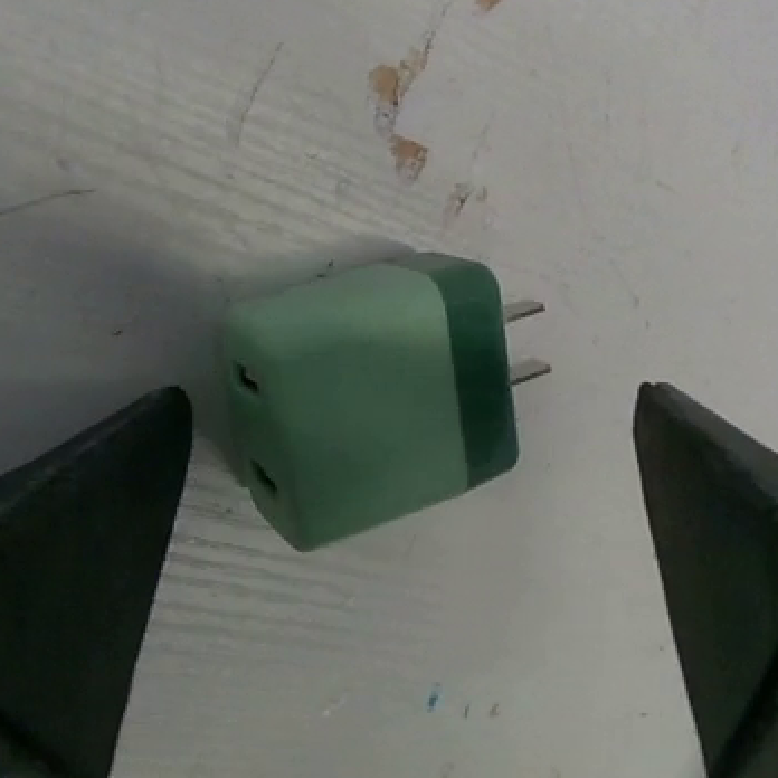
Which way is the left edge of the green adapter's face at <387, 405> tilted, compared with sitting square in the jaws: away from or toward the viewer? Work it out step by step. Normal (right, down, forward): x=0.43, y=0.24, z=-0.87
Line between the fingertips: x=1.00, y=0.01, z=-0.06
Result: toward
